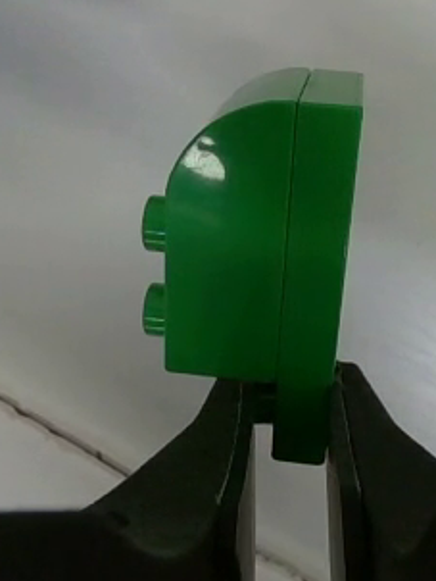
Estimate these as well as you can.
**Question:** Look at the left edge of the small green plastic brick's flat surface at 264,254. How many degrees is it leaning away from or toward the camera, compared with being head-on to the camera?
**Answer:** 8 deg away

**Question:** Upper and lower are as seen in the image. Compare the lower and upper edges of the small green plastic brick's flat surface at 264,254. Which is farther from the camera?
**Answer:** lower

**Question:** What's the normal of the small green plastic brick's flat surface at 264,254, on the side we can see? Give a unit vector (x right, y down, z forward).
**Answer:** [-0.18, 0.41, -0.90]

